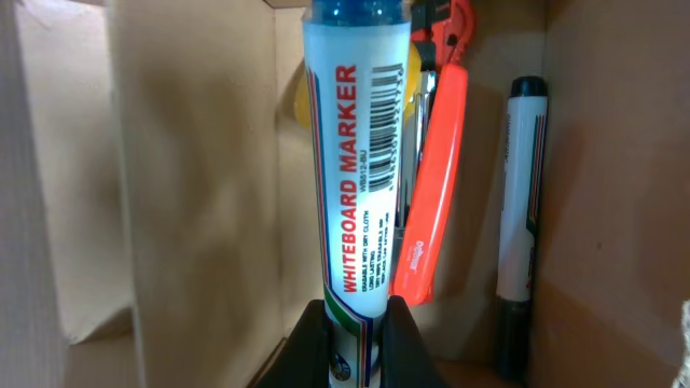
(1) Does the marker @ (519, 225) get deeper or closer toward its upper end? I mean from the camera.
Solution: Closer.
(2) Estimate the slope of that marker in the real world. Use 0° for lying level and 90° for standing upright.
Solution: 3°.
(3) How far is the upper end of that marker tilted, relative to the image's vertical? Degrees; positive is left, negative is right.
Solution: -4
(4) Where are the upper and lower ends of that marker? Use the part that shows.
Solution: (528, 76) and (507, 378)
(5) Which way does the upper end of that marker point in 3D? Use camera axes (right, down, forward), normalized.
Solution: [-0.03, -0.98, -0.18]
